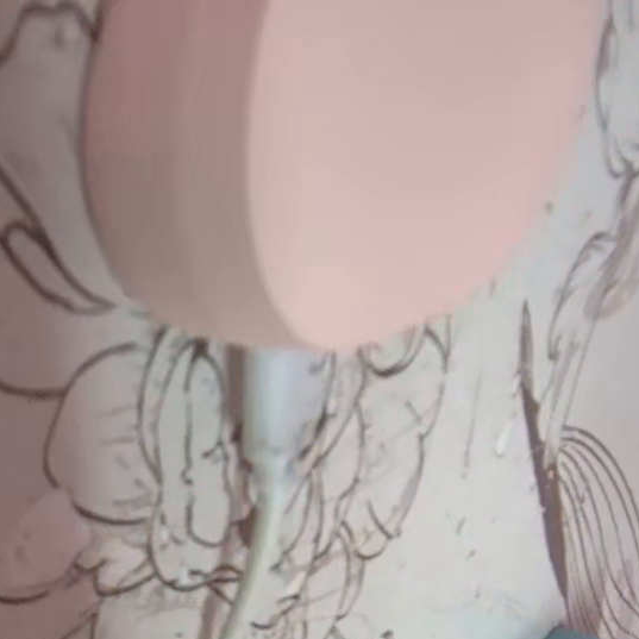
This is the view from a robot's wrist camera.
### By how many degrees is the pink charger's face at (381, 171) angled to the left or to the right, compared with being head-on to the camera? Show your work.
Normal (right, down, forward): (0.81, 0.11, -0.57)
Result: 57 deg right

